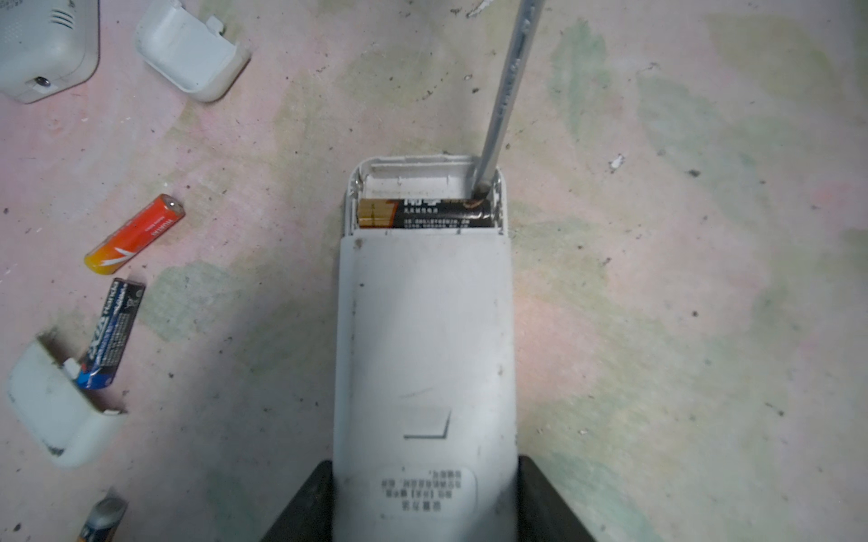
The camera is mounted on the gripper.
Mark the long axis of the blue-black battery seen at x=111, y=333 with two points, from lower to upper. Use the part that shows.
x=93, y=389 and x=129, y=281
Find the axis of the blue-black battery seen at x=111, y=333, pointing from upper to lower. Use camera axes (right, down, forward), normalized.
(-0.29, 0.95, -0.15)
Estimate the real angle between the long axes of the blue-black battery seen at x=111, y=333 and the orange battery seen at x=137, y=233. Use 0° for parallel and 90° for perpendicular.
39°
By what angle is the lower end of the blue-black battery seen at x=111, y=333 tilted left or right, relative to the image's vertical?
left by 19°
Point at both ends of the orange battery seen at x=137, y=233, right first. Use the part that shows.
x=177, y=200 and x=92, y=270
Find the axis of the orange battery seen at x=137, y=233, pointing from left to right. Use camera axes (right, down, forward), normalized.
(0.83, -0.56, 0.01)
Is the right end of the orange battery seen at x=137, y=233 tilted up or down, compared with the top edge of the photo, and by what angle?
up by 39°
